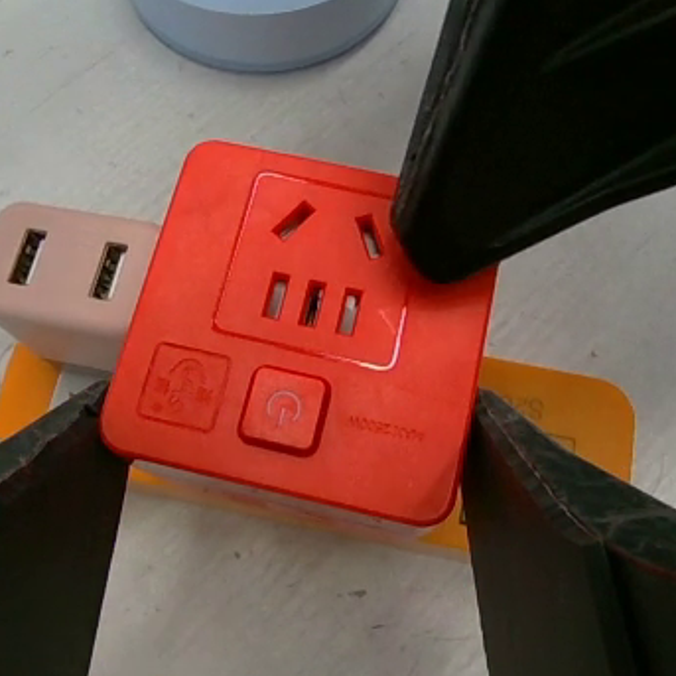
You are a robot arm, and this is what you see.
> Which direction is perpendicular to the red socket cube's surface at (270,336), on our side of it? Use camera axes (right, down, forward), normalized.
x=0.01, y=-0.29, z=-0.96
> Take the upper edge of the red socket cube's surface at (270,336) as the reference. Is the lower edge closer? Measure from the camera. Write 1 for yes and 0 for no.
1
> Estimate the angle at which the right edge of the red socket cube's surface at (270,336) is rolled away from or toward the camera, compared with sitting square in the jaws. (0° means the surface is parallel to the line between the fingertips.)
0 degrees.
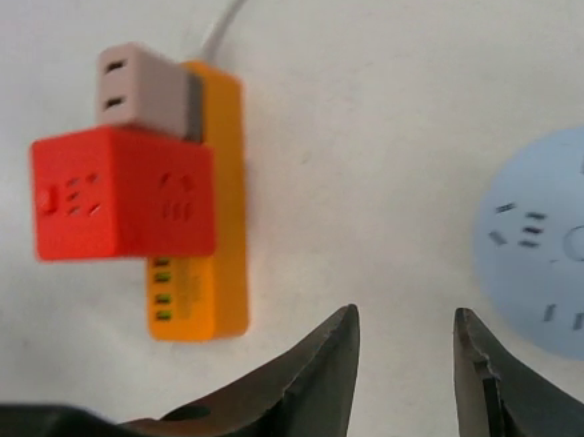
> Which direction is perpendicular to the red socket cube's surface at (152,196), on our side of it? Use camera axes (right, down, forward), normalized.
x=0.78, y=-0.07, z=-0.62
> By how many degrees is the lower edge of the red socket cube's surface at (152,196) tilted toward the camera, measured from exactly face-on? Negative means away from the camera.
7
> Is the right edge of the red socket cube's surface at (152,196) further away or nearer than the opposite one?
Further away.
